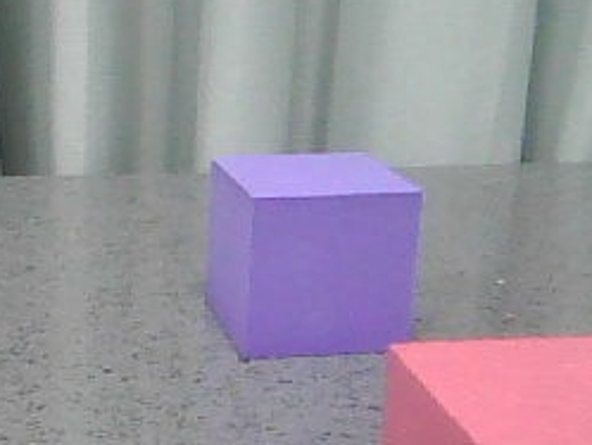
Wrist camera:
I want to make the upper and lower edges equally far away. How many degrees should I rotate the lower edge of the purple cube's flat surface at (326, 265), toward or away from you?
turn it 22 degrees toward me
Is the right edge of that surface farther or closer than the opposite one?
farther
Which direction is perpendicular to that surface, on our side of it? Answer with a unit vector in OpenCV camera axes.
x=0.31, y=0.32, z=-0.90
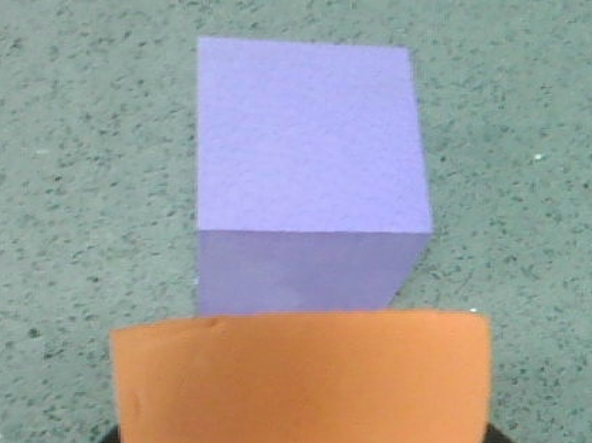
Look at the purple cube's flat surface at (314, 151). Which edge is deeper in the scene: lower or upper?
upper
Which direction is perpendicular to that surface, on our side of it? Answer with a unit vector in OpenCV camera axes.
x=0.10, y=-0.51, z=-0.85
